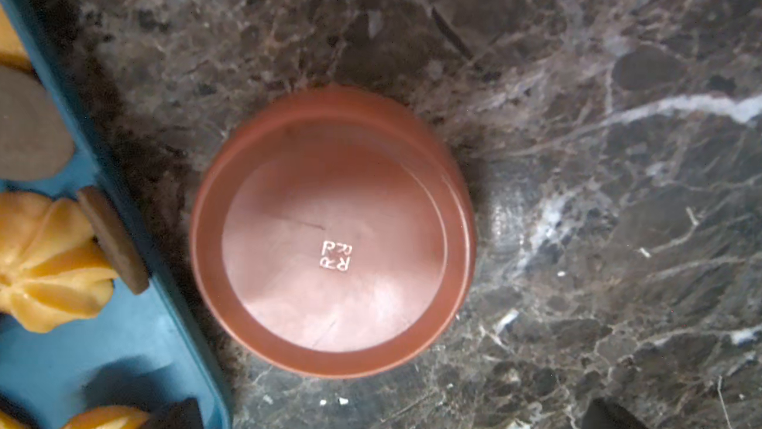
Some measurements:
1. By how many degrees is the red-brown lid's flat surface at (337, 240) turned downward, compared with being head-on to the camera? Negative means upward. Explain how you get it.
Normal (right, down, forward): (0.01, 0.43, -0.90)
Result: 29
